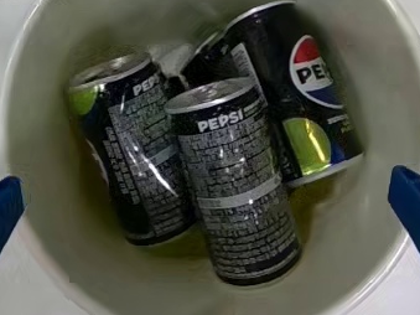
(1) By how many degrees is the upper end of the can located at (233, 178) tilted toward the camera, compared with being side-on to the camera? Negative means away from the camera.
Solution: 19
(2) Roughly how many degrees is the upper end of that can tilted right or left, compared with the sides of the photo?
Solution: Left by 15 degrees
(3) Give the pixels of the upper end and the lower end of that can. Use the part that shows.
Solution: (208, 84) and (262, 282)
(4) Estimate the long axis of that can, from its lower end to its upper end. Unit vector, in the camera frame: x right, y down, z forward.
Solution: [-0.26, -0.93, -0.26]
